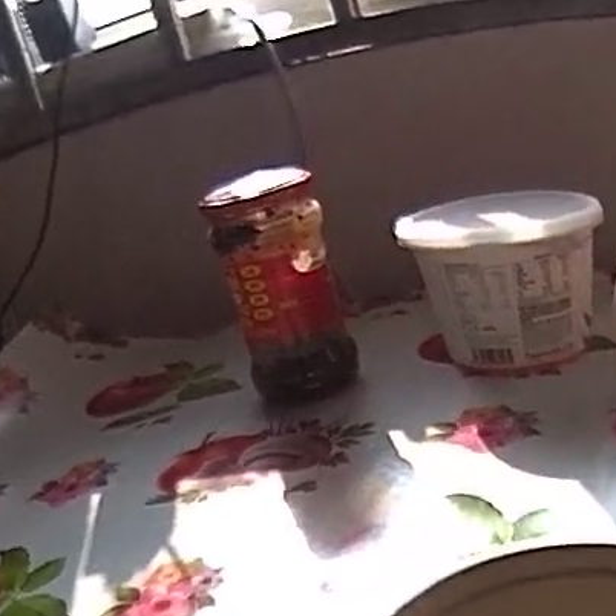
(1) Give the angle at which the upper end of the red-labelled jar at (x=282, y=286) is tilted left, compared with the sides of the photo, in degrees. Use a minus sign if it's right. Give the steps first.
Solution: Ends: upper (x=252, y=172); lower (x=312, y=400)
Result: 15
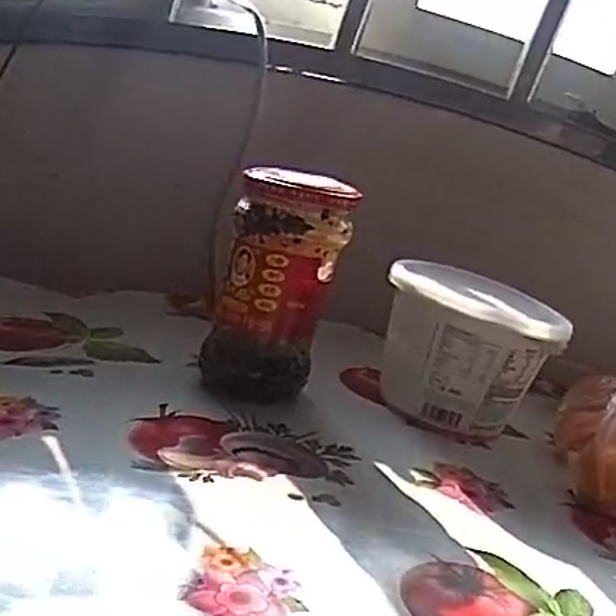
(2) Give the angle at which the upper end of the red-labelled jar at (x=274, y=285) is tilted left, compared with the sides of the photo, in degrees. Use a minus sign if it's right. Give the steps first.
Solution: Ends: upper (x=303, y=171); lower (x=248, y=401)
Result: -13
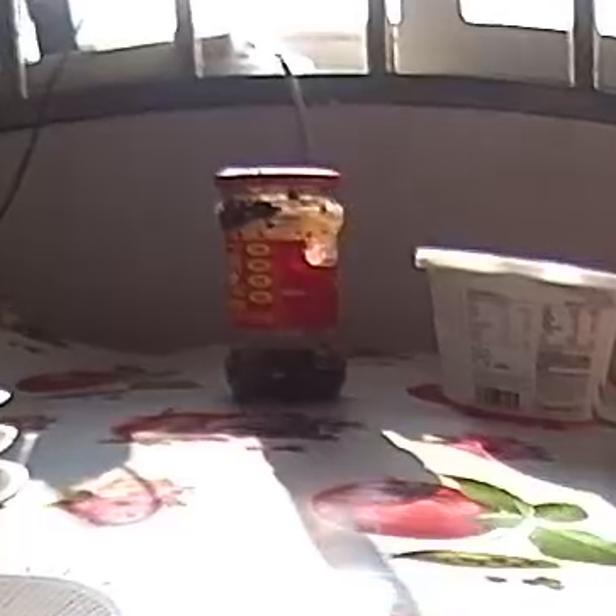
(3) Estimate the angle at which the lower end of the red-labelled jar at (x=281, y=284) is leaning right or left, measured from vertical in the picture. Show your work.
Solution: Ends: lower (x=280, y=403); upper (x=281, y=166)
Result: 0°
